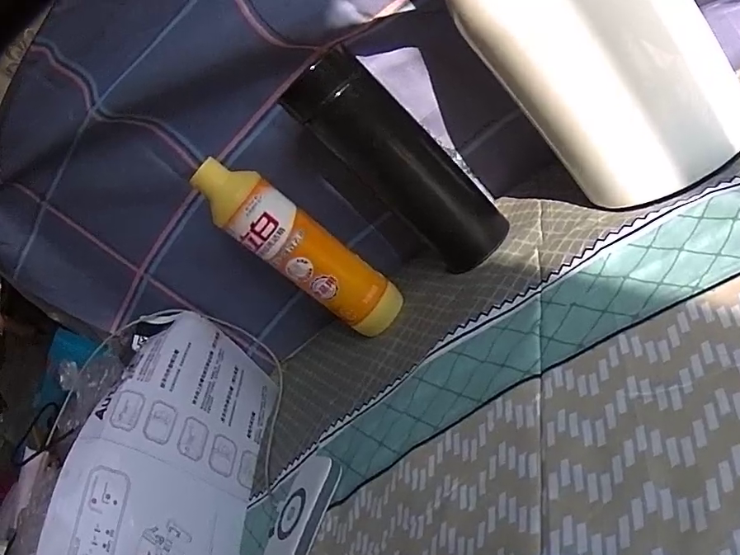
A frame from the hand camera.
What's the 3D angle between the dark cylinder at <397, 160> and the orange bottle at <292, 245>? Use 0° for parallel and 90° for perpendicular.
4 degrees
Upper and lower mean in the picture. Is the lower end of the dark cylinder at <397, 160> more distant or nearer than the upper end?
More distant
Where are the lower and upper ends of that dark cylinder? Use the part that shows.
<487, 258> and <309, 67>
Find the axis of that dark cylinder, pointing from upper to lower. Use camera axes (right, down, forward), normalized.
x=0.71, y=0.64, z=0.31
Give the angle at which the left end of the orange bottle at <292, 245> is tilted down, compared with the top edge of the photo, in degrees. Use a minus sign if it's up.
-38
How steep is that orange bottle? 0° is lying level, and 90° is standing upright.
88 degrees
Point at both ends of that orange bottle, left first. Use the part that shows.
<196, 170> and <391, 323>
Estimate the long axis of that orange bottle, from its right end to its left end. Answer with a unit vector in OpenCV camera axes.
x=-0.75, y=-0.61, z=-0.26
